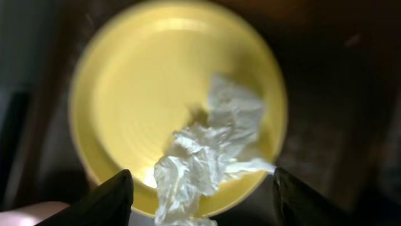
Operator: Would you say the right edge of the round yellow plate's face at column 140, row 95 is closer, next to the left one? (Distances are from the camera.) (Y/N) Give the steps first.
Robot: Normal (right, down, forward): (-0.08, 0.08, -0.99)
Result: Y
